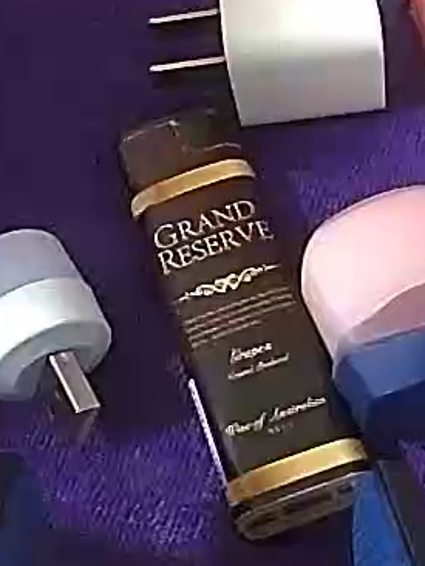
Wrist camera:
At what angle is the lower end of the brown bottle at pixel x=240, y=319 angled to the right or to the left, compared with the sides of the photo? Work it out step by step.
Ends: lower x=313, y=523; upper x=166, y=115
Result: 20° right

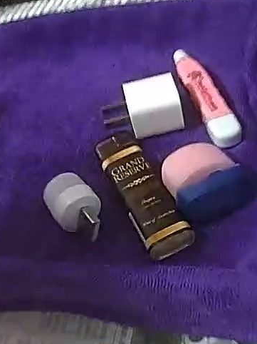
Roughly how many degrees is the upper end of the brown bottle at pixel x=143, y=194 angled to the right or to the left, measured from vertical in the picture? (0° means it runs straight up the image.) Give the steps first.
Ends: upper x=110, y=136; lower x=176, y=253
Result: 30° left

